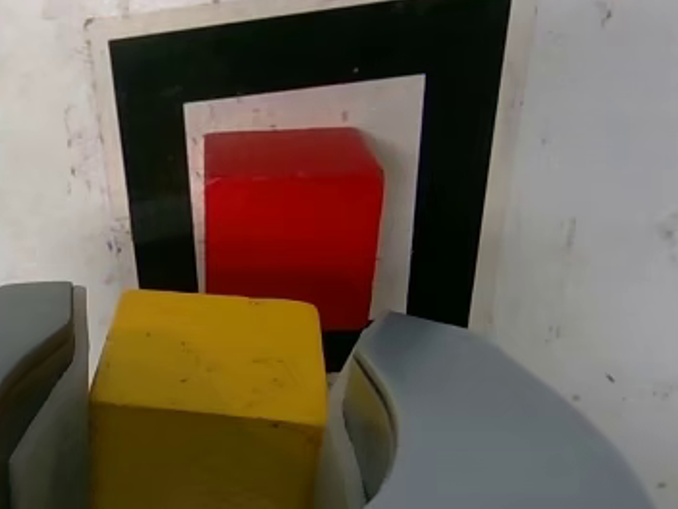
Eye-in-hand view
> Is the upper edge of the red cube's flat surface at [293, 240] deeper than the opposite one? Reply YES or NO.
NO
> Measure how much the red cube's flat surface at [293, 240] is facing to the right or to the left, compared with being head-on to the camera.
6 deg to the right
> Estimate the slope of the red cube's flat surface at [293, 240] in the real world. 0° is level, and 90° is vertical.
3 deg
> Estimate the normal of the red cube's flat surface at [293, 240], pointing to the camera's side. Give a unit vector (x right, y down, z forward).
(0.14, 0.36, -0.92)
